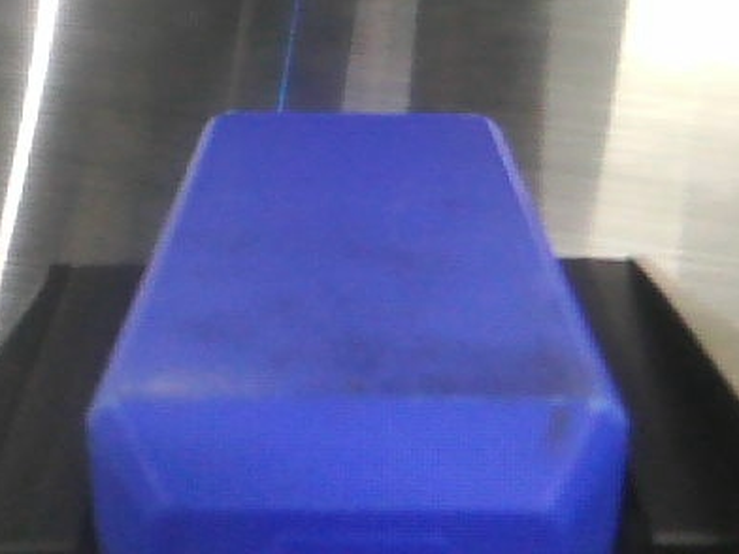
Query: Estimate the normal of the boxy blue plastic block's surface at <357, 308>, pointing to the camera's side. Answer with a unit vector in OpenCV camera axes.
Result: [-0.02, -0.86, -0.52]
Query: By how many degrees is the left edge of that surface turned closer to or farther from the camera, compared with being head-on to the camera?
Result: 3° farther
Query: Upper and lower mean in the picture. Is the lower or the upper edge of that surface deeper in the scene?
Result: upper
